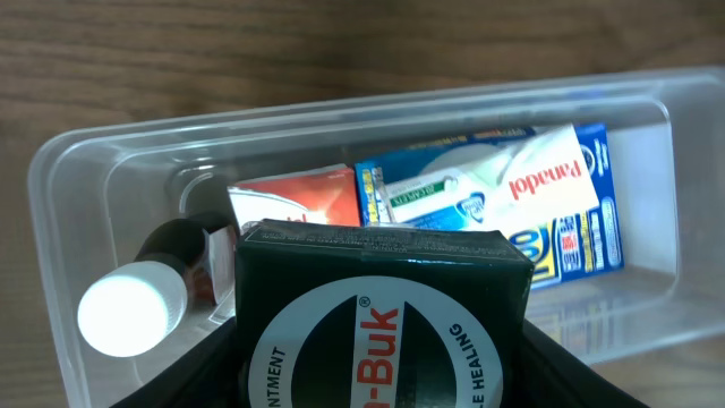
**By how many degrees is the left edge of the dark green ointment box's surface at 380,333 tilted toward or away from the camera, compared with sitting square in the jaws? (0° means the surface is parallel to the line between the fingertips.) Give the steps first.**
Normal (right, down, forward): [-0.01, 0.18, -0.98]
Line between the fingertips: [1.00, 0.01, -0.01]
Result: 0 degrees

